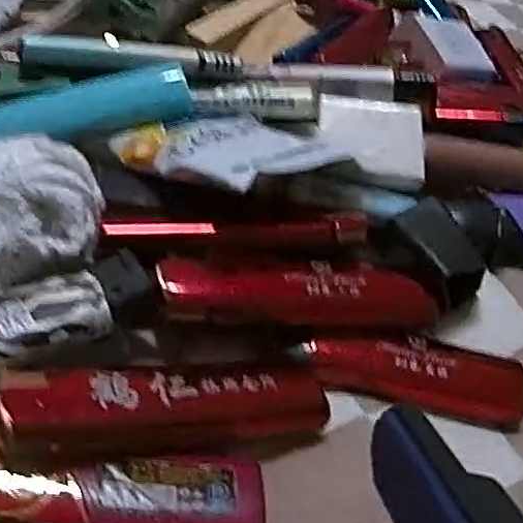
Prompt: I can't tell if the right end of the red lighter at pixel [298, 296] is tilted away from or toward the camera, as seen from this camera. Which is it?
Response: away

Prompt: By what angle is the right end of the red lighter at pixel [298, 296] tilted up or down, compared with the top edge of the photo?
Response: down by 2 degrees

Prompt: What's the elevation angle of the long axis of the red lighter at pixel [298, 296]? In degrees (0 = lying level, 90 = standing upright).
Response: 1 degree

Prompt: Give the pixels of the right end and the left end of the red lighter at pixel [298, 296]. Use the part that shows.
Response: [440, 300] and [154, 291]

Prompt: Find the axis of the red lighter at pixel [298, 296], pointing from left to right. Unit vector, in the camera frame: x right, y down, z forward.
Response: x=0.94, y=0.05, z=0.34

